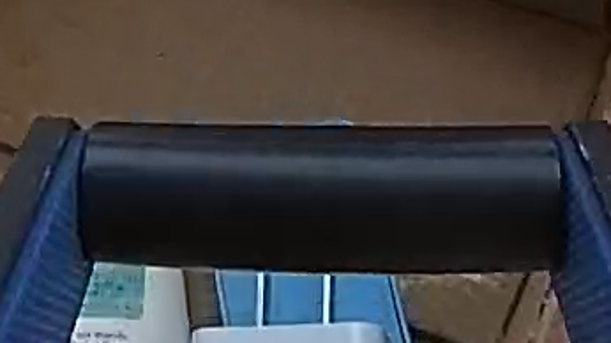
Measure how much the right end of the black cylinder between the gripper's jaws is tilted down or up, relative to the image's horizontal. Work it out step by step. Ends: right 565,202; left 78,191
Result: 1° down.
